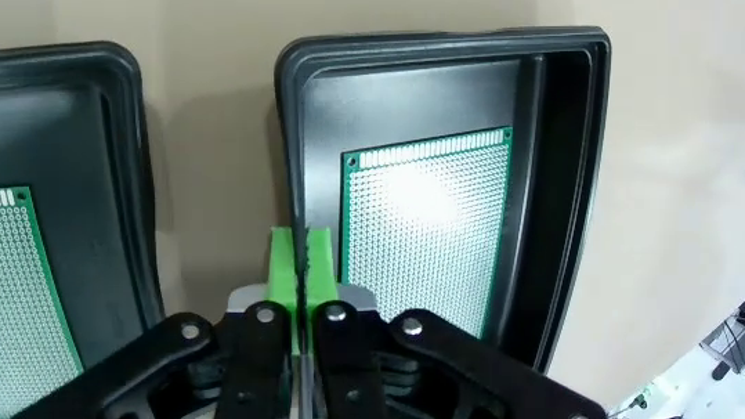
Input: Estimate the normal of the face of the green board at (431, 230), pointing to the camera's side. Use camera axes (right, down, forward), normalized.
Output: (0.42, 0.43, -0.80)
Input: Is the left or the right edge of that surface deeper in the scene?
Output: right
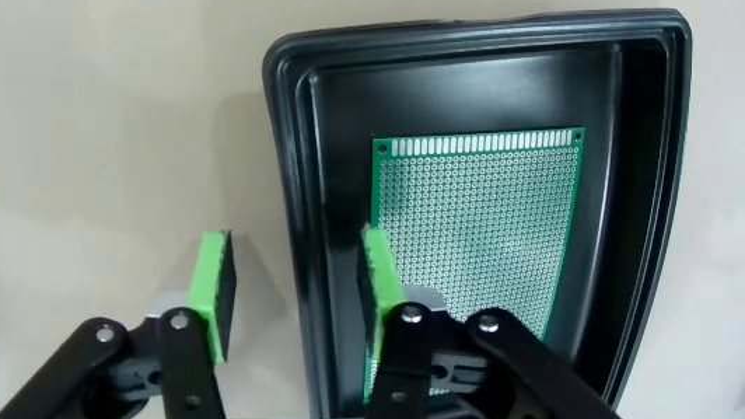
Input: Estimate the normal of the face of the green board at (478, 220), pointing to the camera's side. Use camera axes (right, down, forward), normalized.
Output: (0.18, 0.44, -0.88)
